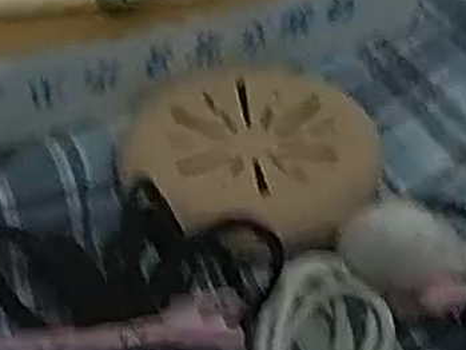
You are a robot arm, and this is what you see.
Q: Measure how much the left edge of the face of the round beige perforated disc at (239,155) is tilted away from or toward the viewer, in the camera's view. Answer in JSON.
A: {"direction": "toward", "degrees": 2}
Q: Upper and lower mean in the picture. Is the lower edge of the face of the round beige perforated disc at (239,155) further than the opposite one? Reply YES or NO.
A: NO
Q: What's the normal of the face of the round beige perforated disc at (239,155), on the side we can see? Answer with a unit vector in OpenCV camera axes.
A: (0.02, -0.71, -0.70)
